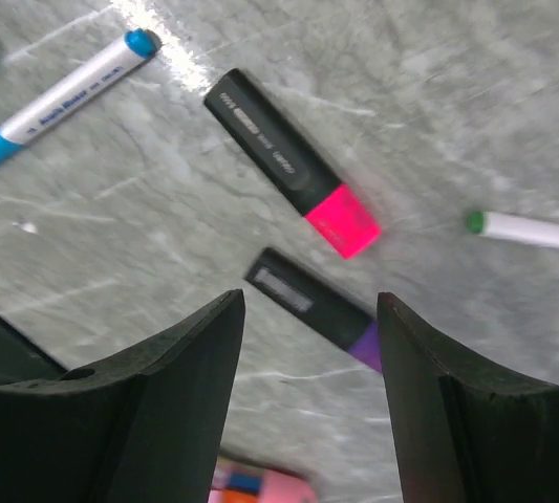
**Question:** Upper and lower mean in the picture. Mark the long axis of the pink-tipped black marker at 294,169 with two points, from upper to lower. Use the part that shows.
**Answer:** 216,83 and 365,248

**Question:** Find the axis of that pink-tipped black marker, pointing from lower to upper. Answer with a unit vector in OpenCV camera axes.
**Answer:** x=-0.68, y=-0.72, z=-0.14

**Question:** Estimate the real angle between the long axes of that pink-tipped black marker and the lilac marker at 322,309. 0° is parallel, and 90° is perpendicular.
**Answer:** 12°

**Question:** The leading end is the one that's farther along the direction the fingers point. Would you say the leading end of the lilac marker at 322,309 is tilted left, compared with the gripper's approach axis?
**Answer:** Yes

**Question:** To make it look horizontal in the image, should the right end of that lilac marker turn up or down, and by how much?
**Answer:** Turn it up by 36°

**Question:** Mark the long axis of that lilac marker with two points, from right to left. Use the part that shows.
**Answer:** 390,358 and 255,260

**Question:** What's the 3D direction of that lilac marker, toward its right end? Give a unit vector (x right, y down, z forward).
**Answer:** x=0.80, y=0.59, z=0.03

